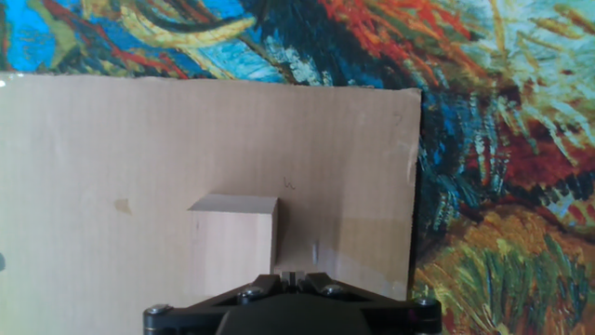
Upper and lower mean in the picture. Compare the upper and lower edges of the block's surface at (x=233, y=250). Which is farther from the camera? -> lower
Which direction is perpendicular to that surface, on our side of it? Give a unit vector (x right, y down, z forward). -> x=-0.03, y=0.12, z=-0.99
